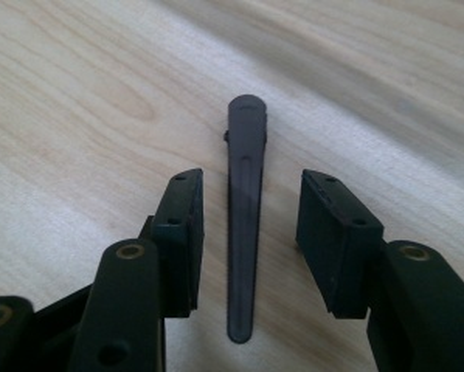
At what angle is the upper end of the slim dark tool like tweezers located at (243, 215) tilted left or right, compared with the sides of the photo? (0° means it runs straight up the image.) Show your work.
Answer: Ends: upper (247, 95); lower (239, 343)
Result: 2° right
